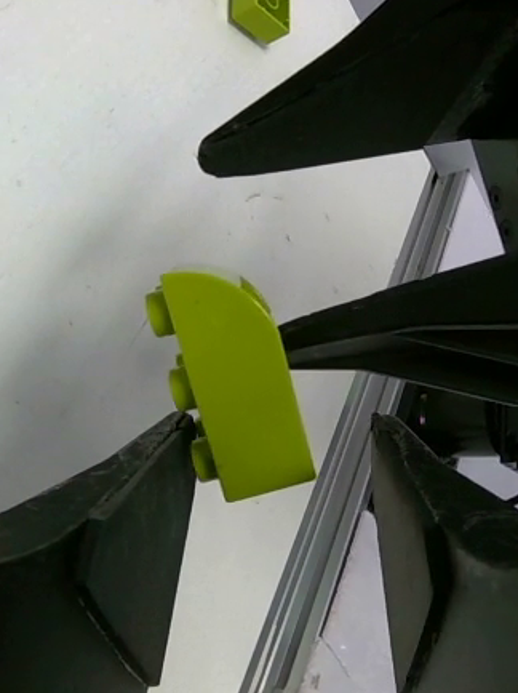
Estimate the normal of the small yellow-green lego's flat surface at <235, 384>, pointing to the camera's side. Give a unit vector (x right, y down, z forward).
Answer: (-0.02, 0.18, -0.98)
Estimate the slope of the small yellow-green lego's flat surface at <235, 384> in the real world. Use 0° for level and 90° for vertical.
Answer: 53°
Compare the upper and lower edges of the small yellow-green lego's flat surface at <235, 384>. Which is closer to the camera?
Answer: Upper
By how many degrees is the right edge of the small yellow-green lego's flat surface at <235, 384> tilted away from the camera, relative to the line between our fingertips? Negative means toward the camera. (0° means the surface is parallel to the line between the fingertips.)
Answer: 4
